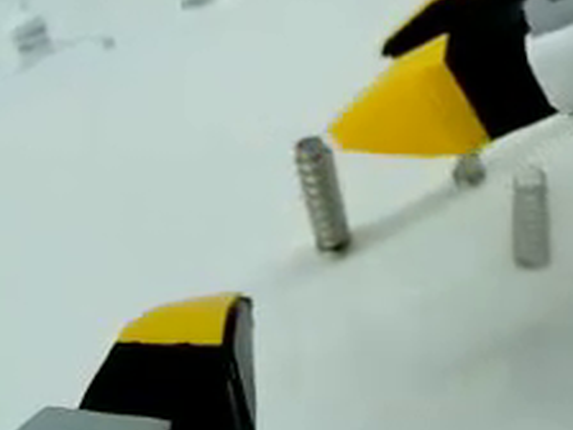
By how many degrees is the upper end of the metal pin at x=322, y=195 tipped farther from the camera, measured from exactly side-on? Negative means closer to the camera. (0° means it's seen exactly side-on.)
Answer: -43
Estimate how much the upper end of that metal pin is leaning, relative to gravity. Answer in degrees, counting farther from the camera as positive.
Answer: 0
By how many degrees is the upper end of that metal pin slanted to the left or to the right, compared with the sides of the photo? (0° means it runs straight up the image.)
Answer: 14 degrees left
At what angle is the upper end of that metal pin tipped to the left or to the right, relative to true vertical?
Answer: 0 degrees
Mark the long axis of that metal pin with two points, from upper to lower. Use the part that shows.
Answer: x=309, y=138 and x=337, y=252
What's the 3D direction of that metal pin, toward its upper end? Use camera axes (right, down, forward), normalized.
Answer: (-0.21, -0.70, -0.68)
